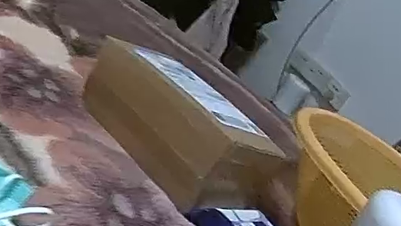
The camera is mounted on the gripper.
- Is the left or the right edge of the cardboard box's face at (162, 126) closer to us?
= right
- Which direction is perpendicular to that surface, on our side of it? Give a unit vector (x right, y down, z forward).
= [-0.60, -0.18, -0.78]
